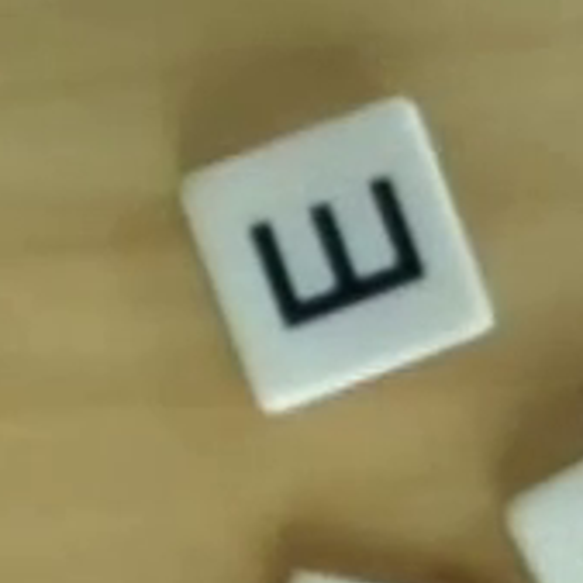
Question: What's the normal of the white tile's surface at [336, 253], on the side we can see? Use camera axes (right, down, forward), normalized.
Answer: x=0.07, y=0.01, z=-1.00

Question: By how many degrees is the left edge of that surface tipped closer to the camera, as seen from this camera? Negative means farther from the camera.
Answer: 5

